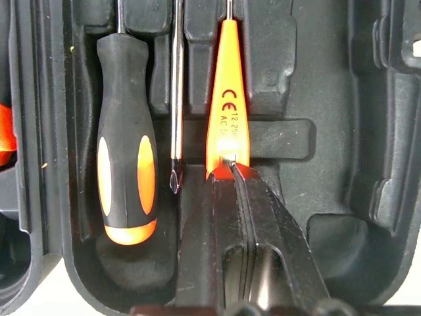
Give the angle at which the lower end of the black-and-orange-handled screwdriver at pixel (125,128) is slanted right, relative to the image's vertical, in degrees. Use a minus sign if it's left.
2
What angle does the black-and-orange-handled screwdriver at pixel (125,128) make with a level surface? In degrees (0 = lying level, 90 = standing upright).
3°
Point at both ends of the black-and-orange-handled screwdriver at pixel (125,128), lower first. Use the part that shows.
(130,244) and (120,0)
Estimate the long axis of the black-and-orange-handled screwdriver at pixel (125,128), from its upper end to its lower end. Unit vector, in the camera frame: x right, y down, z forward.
x=0.04, y=1.00, z=0.01
